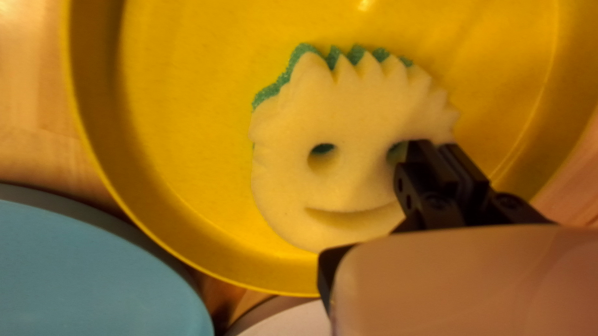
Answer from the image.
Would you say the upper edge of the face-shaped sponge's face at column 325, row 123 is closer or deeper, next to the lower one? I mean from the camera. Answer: Closer.
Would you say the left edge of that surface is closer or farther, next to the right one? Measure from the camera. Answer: Closer.
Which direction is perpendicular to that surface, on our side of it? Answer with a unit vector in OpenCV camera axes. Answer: (0.12, 0.44, -0.89)
